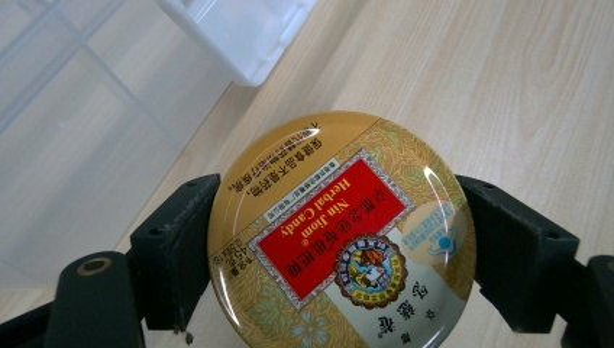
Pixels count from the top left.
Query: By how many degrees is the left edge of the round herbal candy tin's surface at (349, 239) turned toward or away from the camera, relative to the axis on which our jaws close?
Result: away by 1 degree
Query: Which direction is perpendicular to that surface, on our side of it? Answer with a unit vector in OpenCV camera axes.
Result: (-0.02, -0.20, -0.98)
